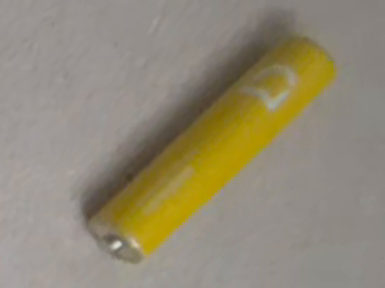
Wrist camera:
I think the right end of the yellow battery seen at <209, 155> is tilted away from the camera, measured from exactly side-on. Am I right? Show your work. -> Ends: right <325, 52>; left <105, 247>
Axis, left to right (right, down, forward): (0.64, -0.64, 0.43)
Result: Yes
